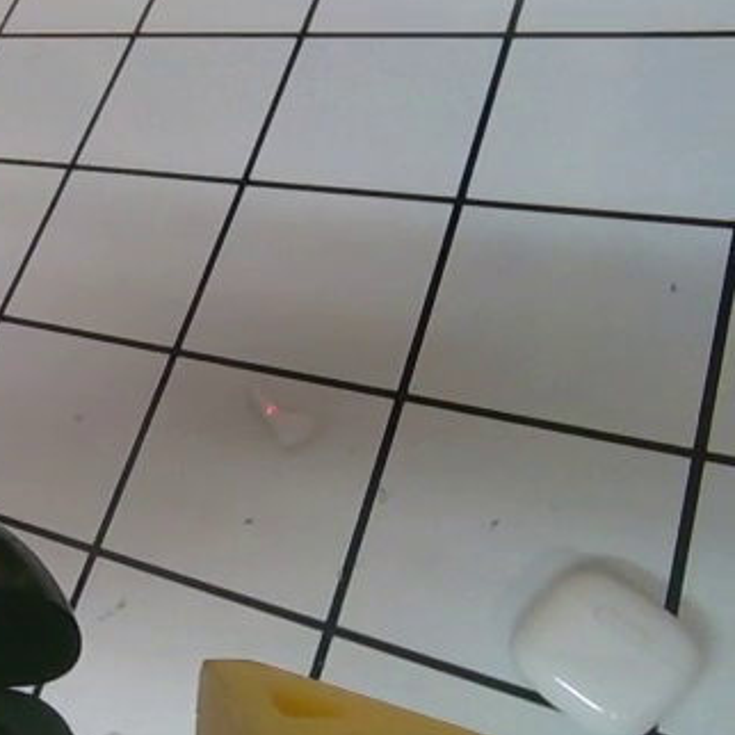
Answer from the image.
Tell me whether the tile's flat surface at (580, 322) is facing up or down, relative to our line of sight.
Up.
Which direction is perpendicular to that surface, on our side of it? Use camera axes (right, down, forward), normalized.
[-0.07, -0.48, -0.87]
